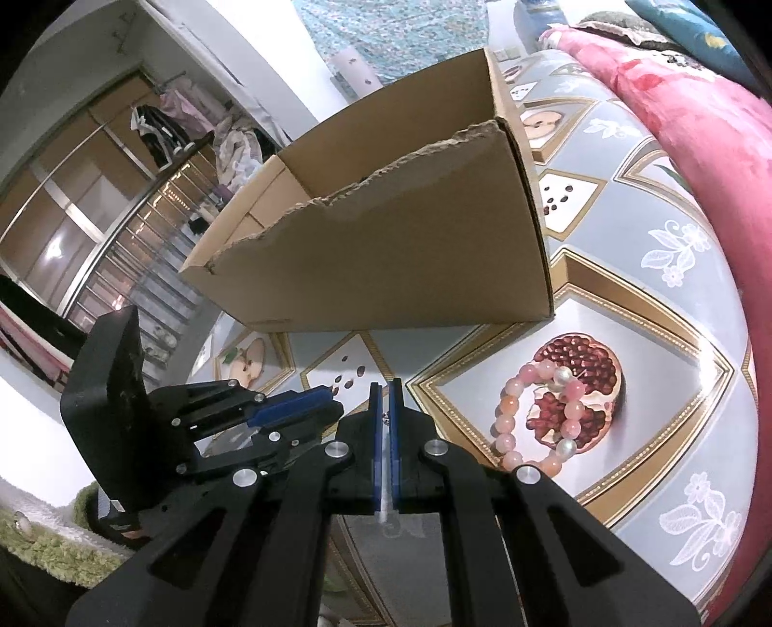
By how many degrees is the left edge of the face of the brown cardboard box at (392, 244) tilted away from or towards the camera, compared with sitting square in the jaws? Away from the camera by 15°
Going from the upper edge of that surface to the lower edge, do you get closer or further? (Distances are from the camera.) Further
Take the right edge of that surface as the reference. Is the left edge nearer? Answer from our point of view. Nope
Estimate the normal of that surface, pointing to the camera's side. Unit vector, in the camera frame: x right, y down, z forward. [-0.25, 0.85, -0.47]
